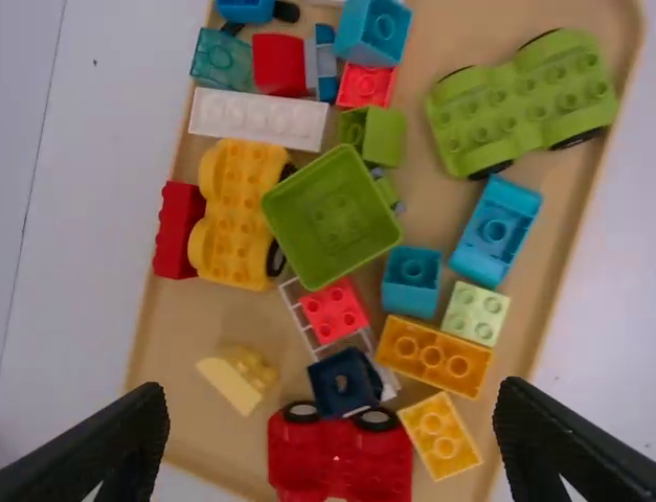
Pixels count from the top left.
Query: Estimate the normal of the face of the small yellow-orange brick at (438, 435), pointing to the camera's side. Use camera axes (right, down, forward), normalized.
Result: (-0.21, -0.02, -0.98)
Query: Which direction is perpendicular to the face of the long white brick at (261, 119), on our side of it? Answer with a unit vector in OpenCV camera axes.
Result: (-0.25, 0.23, -0.94)
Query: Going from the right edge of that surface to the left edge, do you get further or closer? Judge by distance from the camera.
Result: further
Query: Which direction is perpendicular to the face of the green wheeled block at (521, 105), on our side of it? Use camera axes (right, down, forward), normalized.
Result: (-0.24, 0.00, -0.97)
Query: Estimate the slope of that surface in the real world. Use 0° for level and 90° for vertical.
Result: 2°
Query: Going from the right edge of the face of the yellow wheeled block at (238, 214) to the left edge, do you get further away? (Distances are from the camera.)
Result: yes
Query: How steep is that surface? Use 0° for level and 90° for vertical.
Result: 7°
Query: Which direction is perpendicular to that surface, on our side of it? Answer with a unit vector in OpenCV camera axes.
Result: (-0.36, 0.06, -0.93)
